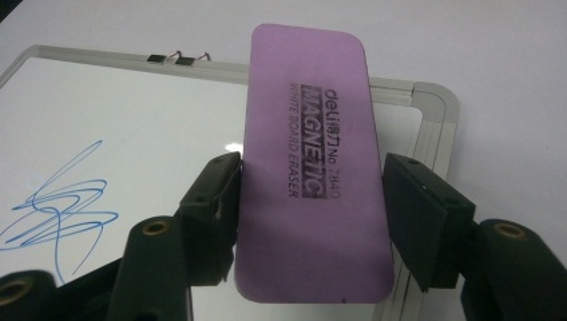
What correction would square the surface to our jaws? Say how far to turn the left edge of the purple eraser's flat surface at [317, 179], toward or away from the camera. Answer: turn it 3° away from the camera
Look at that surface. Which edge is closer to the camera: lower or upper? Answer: the lower edge
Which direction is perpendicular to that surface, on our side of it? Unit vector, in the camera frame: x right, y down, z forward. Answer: x=0.06, y=-0.37, z=-0.93
